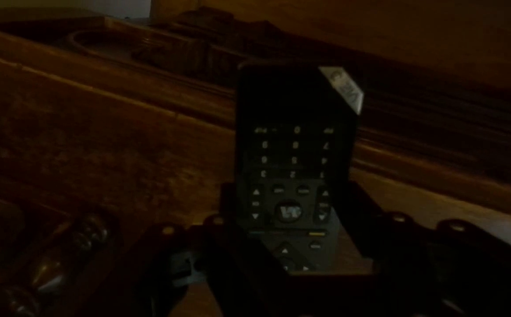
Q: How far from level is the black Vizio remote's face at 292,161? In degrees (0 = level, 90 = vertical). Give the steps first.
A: Normal (right, down, forward): (0.06, 0.34, -0.94)
Up: (-0.16, 0.40, -0.90)
Result: 13°
